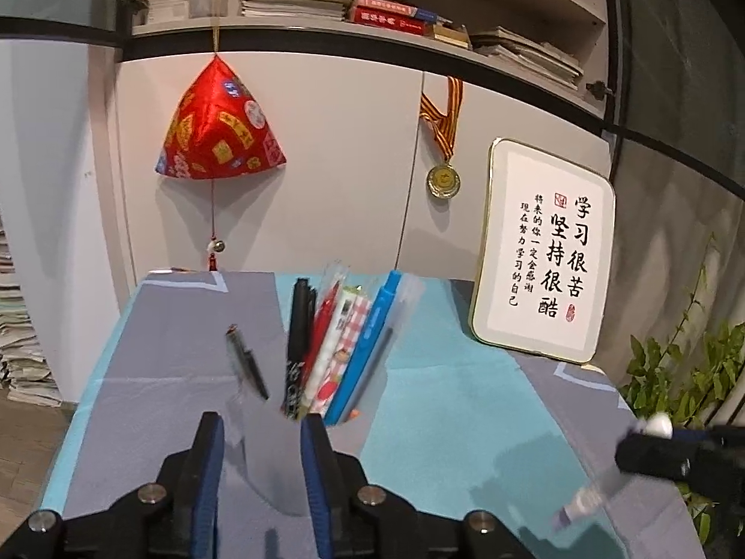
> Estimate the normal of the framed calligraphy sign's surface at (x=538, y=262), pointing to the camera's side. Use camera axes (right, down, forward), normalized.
x=0.03, y=0.02, z=-1.00
